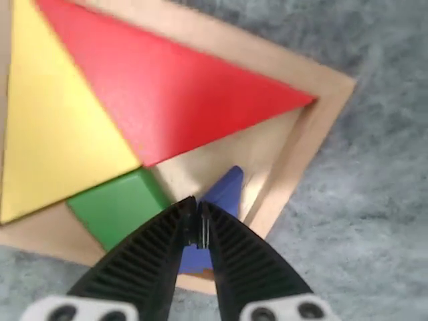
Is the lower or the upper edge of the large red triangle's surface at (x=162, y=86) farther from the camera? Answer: lower
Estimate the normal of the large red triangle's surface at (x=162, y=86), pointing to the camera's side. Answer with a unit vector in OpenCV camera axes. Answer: (-0.01, 0.45, -0.89)
